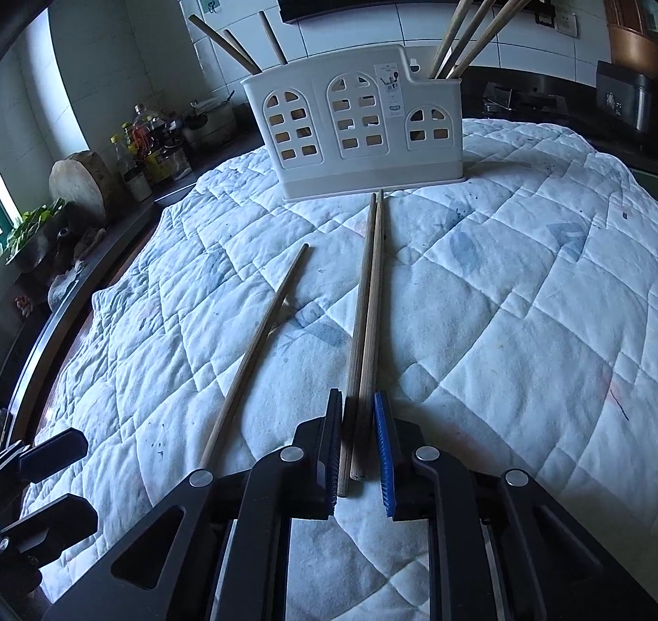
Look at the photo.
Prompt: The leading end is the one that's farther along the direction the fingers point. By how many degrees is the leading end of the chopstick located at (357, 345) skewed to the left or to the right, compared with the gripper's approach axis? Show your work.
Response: Ends: upper (373, 193); lower (340, 496)
Axis, lower to upper (right, down, forward): [0.15, -0.74, 0.65]
Fingers: [0.08, -0.21, 0.97]
Result: to the right by 7°

